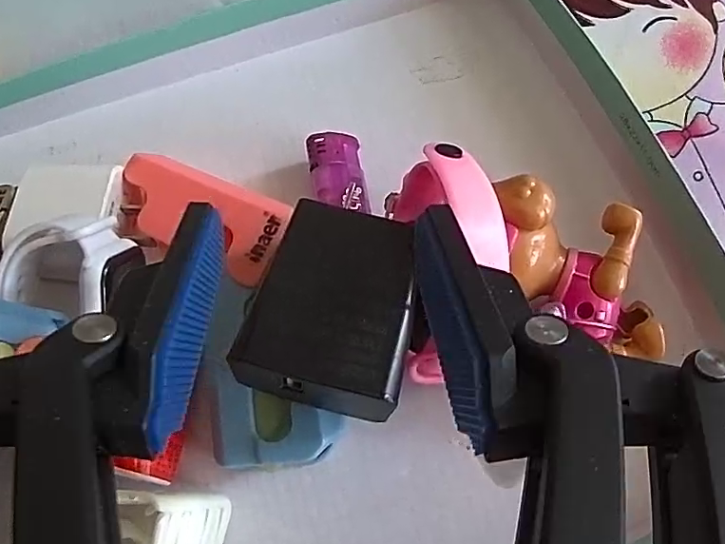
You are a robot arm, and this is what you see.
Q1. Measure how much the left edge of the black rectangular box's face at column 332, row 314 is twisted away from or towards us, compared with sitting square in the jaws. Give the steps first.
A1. Normal (right, down, forward): [0.04, -0.42, -0.91]
Line between the fingertips: [1.00, -0.01, 0.09]
Result: away by 2 degrees

